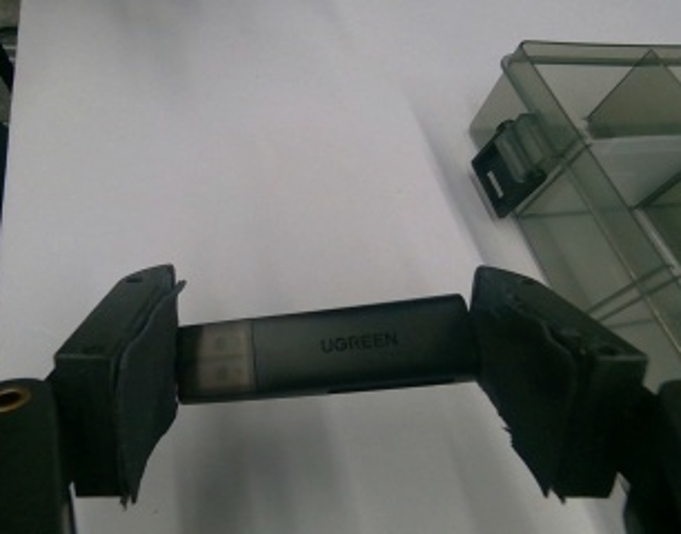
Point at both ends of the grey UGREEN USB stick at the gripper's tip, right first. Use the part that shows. [474, 337] and [176, 369]
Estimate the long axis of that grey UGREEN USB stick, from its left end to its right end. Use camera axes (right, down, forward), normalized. (0.99, -0.10, 0.13)
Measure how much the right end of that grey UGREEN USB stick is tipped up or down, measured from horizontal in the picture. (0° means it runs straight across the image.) up by 6°
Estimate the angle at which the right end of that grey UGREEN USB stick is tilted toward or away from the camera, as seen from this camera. away by 5°
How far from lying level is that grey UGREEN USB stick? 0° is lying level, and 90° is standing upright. 12°
